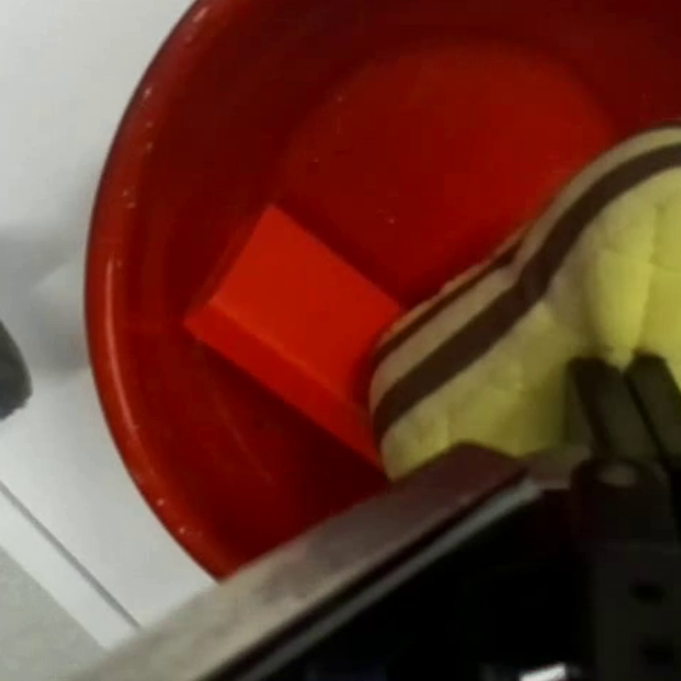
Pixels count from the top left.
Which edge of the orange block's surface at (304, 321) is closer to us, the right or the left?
the left edge
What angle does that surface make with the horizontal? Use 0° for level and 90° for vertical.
48°
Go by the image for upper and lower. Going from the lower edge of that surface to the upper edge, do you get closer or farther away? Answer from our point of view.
farther away
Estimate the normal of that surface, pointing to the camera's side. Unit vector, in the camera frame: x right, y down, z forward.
[0.47, -0.41, -0.78]
